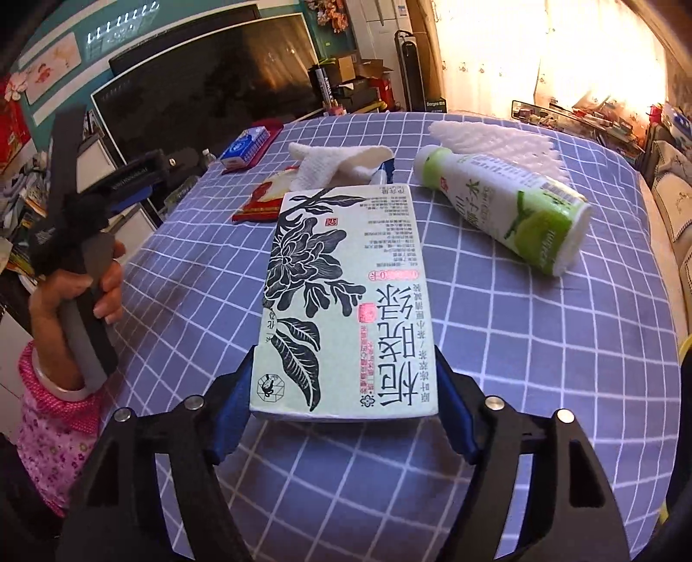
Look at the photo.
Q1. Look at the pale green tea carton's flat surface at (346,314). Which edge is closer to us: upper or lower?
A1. Lower

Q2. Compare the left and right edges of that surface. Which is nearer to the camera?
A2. Right

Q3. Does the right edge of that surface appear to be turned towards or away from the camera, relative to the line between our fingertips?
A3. Towards

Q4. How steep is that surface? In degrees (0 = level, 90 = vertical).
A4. 10 degrees

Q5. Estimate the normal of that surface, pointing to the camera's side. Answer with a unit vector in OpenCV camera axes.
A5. [-0.14, -0.49, -0.86]

